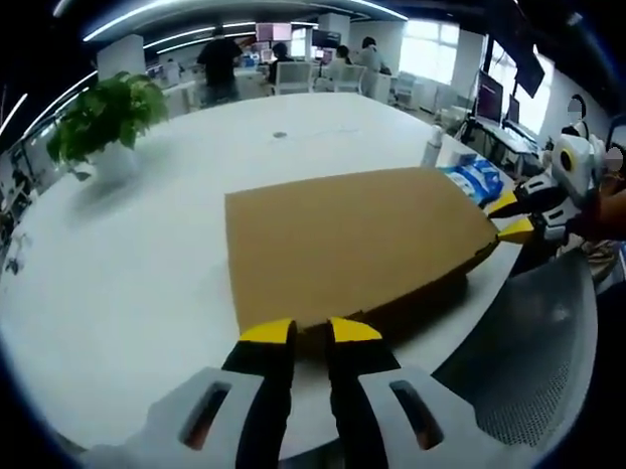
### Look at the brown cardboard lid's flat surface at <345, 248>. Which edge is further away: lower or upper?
Upper

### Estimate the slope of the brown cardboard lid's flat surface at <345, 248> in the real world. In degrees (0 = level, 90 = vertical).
3 degrees

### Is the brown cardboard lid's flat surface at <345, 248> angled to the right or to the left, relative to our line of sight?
Right

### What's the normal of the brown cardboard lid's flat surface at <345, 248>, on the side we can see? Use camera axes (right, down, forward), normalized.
(0.07, -0.64, -0.77)

